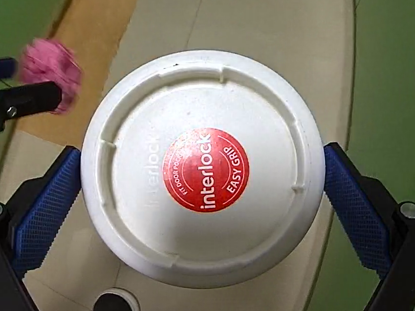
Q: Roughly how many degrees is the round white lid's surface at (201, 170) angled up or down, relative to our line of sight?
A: Up by 2°.
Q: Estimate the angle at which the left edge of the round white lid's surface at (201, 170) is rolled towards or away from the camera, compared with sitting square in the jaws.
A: Away by 6°.
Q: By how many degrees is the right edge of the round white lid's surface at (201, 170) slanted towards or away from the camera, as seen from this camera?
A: Towards by 5°.
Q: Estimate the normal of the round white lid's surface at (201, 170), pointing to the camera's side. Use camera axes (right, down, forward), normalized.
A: [-0.07, -0.09, -0.99]
